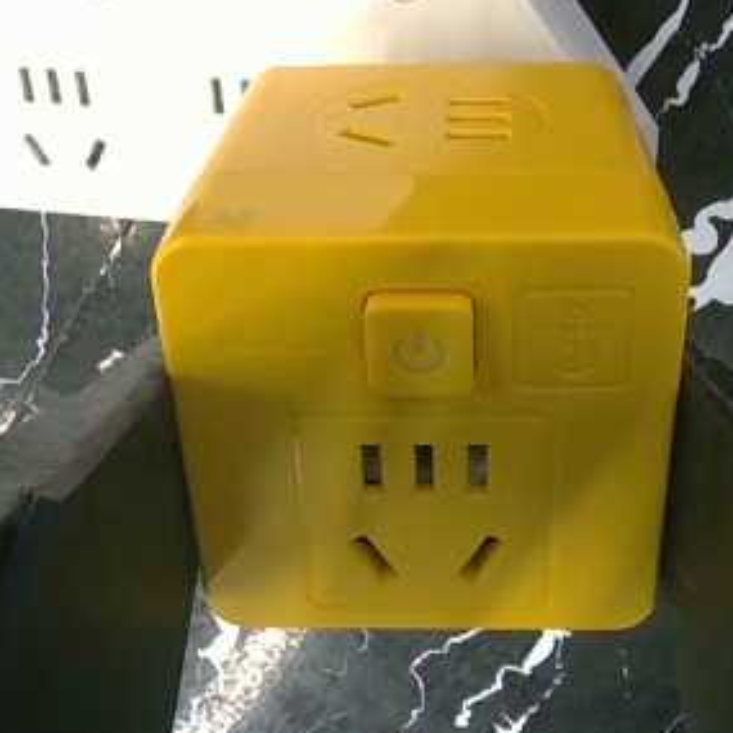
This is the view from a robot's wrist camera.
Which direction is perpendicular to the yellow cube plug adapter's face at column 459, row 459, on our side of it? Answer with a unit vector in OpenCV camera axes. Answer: [-0.09, 0.55, -0.83]
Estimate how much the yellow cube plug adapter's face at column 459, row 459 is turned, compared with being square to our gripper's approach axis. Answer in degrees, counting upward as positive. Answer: 25
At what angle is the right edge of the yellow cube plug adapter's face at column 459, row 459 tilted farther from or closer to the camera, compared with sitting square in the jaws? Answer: closer to the camera by 2 deg
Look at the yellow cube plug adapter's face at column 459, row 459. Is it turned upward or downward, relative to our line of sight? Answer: downward
